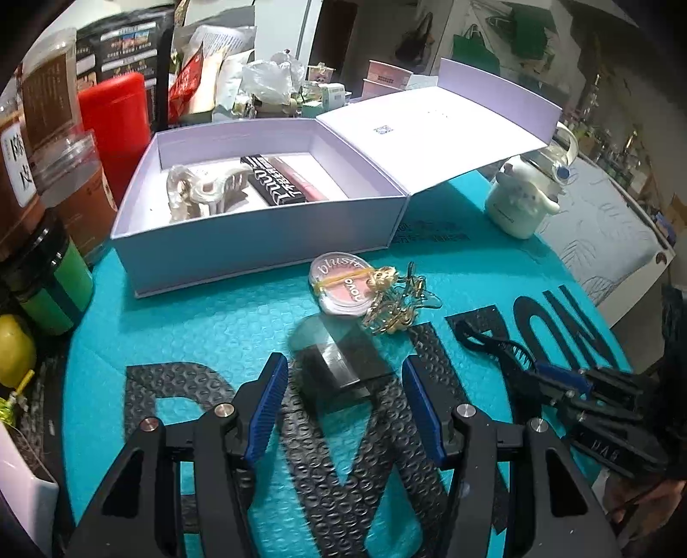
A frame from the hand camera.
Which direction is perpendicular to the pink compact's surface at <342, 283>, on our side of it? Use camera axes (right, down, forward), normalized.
x=0.20, y=-0.57, z=-0.80
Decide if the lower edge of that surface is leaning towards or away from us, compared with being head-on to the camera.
towards
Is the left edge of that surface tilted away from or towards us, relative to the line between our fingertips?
towards
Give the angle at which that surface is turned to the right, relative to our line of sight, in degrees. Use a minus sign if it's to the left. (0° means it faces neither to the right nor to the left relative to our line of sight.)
13
